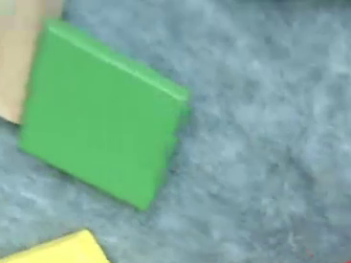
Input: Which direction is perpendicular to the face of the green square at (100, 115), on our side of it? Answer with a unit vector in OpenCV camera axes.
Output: [-0.35, 0.26, -0.90]
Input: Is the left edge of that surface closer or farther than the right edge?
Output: farther
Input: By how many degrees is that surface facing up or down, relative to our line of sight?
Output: down by 16 deg
